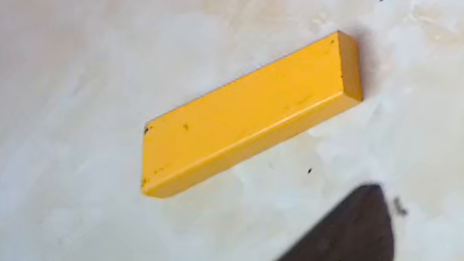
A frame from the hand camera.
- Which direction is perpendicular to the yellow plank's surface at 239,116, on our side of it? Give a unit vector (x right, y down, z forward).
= (-0.62, -0.25, -0.75)
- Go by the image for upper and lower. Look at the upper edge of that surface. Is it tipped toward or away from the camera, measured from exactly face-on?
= Away.
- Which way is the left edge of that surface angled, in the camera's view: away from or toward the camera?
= Away.
